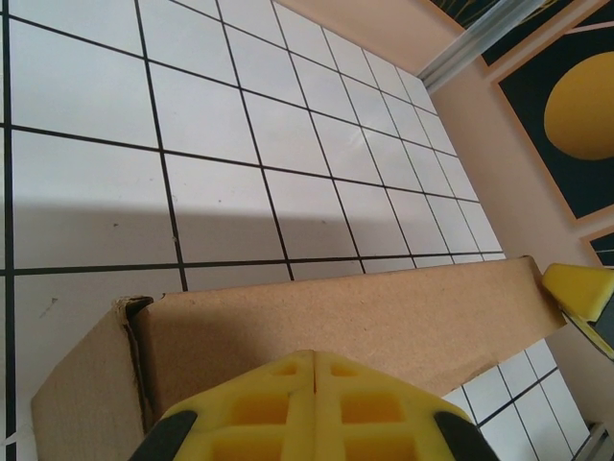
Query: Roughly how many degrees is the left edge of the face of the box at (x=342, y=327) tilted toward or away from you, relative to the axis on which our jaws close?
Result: Toward by 36 deg.
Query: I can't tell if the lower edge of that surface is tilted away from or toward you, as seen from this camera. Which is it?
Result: Toward.
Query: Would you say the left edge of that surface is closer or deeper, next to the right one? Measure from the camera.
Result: Closer.
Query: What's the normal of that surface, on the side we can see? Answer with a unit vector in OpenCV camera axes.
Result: (0.58, -0.42, -0.69)
